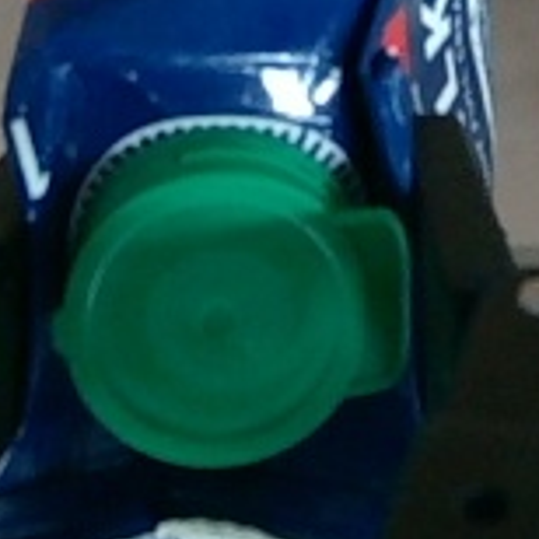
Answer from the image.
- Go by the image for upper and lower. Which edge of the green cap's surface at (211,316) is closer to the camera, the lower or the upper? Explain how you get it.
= Normal (right, down, forward): [0.05, 0.32, -0.95]
Result: the upper edge
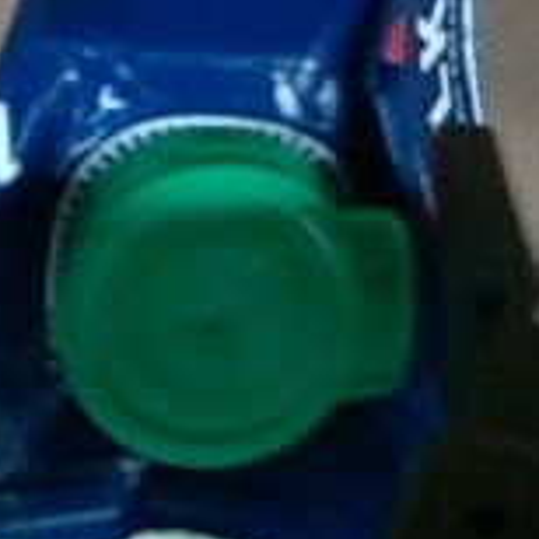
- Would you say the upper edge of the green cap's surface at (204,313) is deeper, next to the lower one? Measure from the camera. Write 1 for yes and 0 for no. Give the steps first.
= Normal (right, down, forward): [-0.03, 0.40, -0.92]
Result: 0
